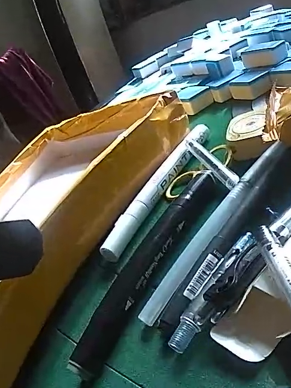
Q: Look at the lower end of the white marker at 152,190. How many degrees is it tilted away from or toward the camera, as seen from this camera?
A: 37° toward the camera
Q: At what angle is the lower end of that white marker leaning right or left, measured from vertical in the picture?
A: 36° left
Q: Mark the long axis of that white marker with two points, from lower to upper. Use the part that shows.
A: 105,260 and 204,125
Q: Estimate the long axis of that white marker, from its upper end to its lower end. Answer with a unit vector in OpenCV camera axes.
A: (-0.49, 0.66, -0.57)
